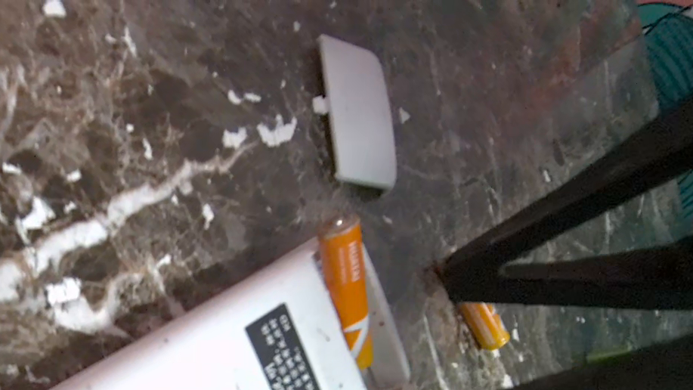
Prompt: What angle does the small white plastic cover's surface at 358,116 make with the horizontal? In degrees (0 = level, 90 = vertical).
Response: 5°

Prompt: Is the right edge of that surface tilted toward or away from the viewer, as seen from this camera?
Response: Away from the viewer

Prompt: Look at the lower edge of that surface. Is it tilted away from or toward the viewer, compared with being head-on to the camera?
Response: Toward the viewer

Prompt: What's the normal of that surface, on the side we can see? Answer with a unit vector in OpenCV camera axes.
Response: (0.75, -0.39, -0.53)

